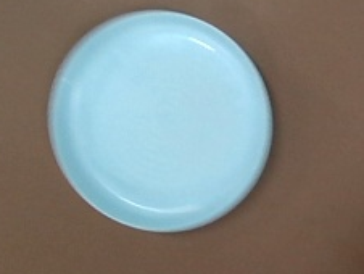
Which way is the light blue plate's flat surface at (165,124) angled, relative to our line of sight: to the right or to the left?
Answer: to the left
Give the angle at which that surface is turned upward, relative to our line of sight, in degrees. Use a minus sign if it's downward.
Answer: -4
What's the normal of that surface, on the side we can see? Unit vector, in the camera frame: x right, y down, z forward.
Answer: x=-0.23, y=0.09, z=-0.97
